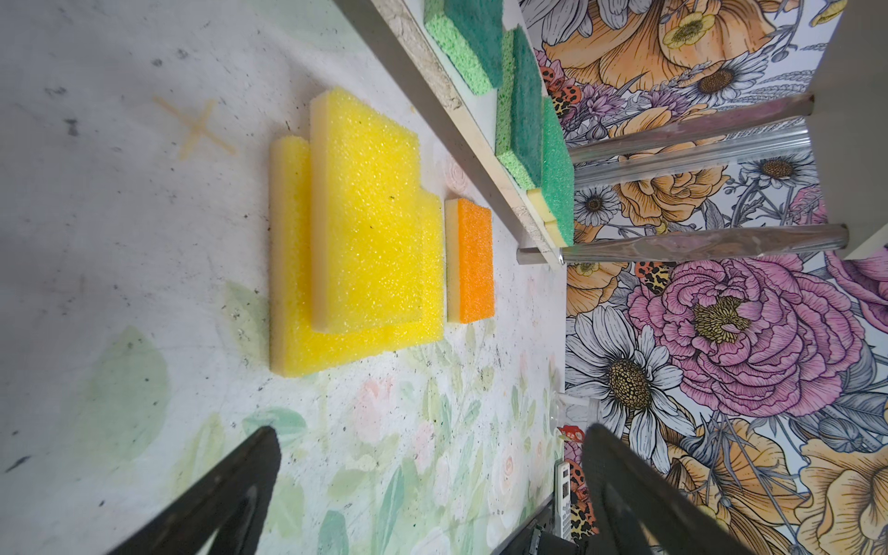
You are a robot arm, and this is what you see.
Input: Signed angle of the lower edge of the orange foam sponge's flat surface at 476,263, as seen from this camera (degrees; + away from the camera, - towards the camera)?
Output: -5
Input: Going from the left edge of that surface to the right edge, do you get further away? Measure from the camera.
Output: Yes
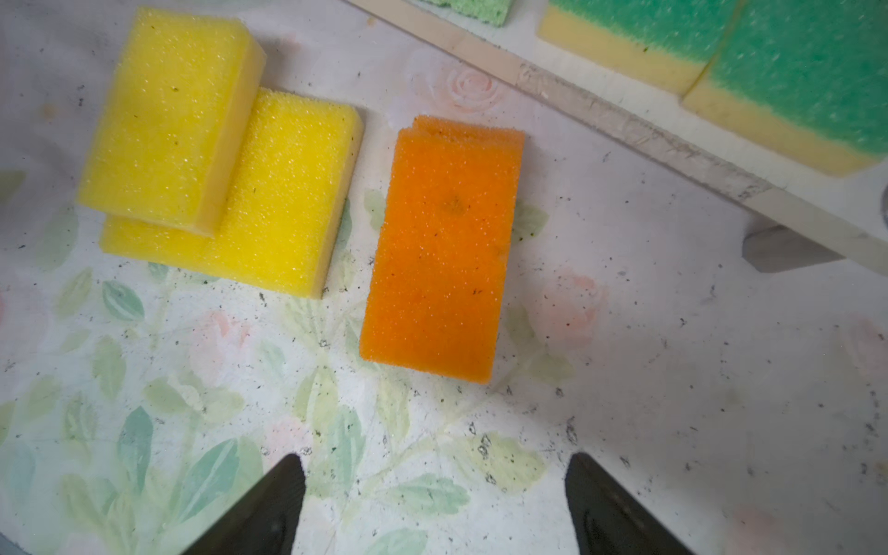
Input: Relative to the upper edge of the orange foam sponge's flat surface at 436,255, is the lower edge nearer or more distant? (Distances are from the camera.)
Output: Nearer
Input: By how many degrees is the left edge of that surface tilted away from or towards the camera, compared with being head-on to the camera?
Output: Away by 4°
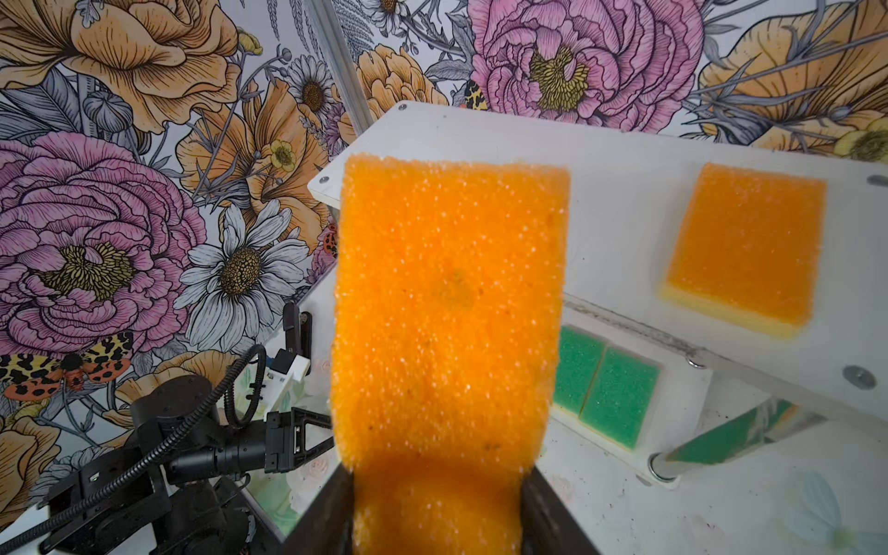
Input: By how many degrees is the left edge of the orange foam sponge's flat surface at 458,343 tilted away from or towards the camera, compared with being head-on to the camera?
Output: Towards by 4°
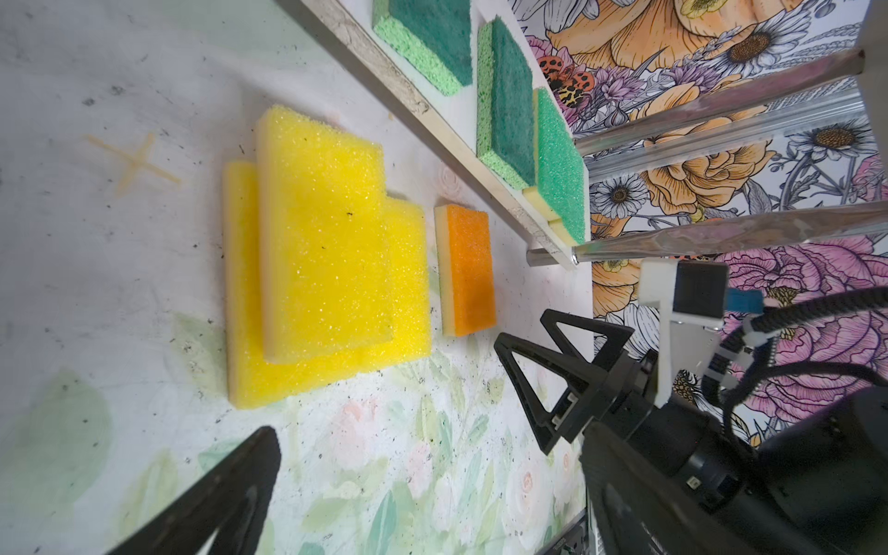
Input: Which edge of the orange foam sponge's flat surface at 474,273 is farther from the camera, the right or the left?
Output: Right
